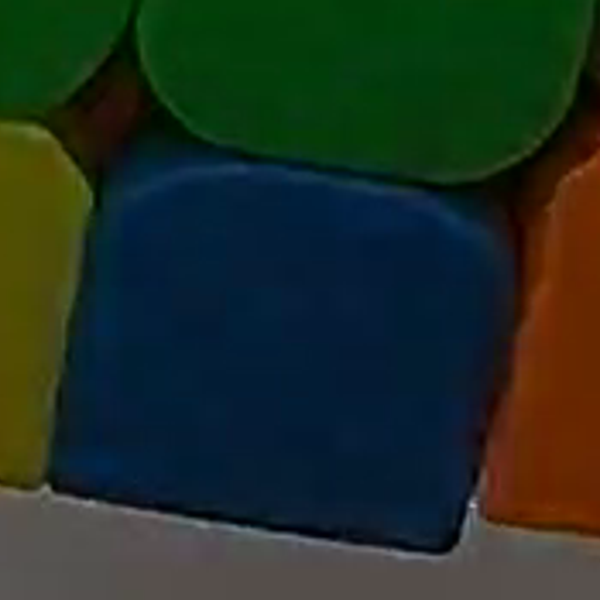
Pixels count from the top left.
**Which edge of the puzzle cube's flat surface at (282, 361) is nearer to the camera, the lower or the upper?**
The upper edge

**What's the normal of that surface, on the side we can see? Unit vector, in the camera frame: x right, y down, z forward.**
x=0.00, y=0.42, z=-0.91

